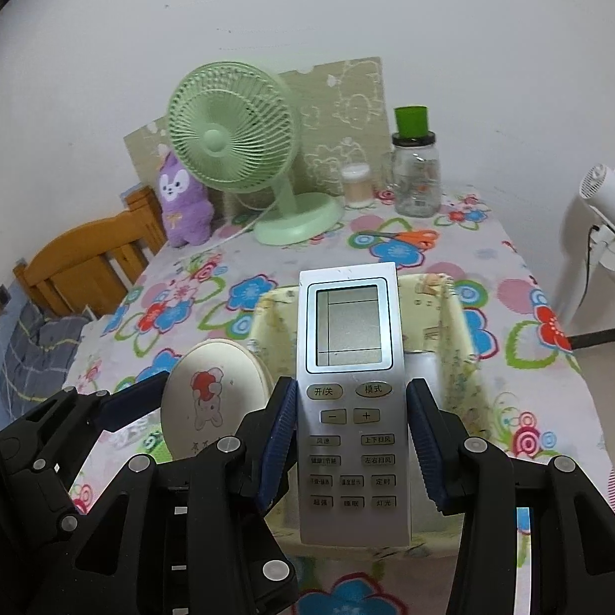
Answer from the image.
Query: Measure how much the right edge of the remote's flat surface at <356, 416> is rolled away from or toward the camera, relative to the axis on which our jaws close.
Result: Toward the camera by 9°.
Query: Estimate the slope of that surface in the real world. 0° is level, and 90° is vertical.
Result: 23°.
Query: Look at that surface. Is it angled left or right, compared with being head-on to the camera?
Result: Left.
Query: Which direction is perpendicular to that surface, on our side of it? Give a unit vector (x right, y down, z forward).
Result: (-0.29, -0.38, -0.88)
